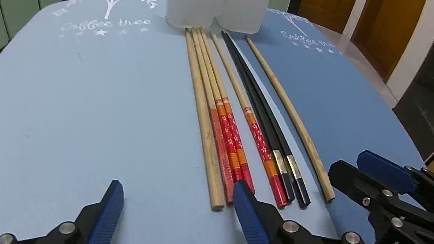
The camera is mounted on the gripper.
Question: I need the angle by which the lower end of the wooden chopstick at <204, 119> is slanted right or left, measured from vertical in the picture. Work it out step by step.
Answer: Ends: lower <218, 210>; upper <186, 29>
Result: right by 10 degrees

